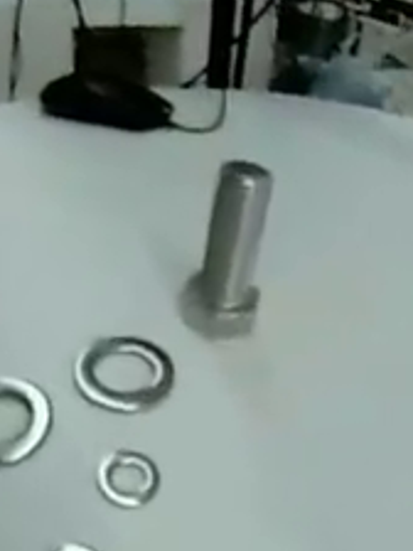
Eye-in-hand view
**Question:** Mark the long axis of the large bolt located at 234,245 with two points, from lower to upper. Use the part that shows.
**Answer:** 220,330 and 244,160

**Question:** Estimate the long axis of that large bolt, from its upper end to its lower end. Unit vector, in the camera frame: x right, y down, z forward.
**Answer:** [-0.11, 0.83, 0.55]

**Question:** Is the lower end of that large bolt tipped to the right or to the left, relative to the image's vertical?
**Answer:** left

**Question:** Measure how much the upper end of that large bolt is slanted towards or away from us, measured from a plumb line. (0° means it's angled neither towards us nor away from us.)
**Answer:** away by 1 degree

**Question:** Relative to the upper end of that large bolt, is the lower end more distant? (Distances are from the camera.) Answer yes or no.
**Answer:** yes

